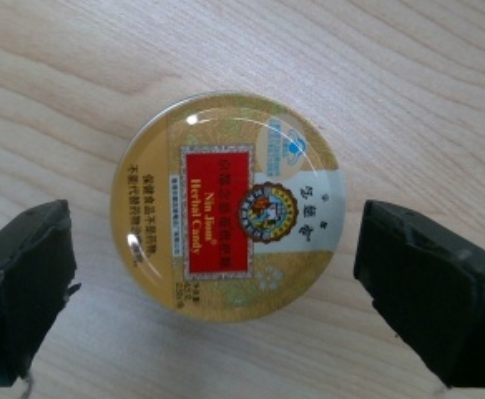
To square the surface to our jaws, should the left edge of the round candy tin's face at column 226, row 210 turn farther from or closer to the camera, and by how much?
turn it 1 deg farther from the camera
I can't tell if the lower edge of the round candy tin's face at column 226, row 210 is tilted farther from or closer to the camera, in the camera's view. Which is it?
farther from the camera
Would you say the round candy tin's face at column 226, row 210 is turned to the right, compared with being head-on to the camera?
yes
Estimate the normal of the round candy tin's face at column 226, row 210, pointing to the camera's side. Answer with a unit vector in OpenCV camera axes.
(0.18, 0.22, -0.96)
